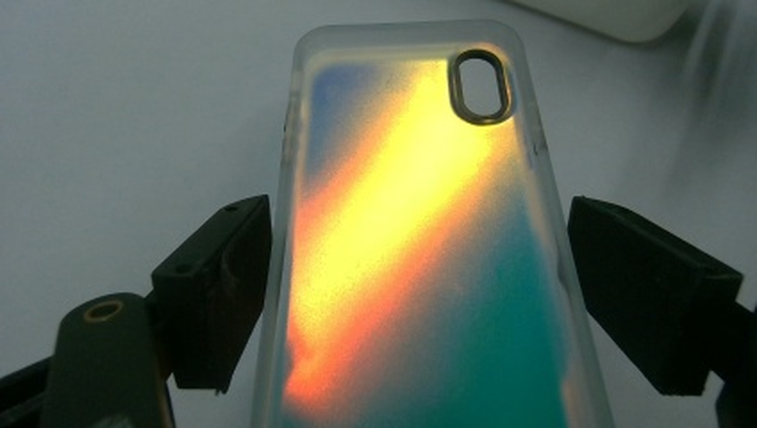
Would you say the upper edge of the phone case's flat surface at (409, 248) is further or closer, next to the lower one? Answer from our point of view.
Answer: further
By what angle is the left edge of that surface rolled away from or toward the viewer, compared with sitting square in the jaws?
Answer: away from the viewer by 2 degrees
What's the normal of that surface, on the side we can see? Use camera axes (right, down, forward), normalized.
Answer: (-0.04, -0.44, -0.90)
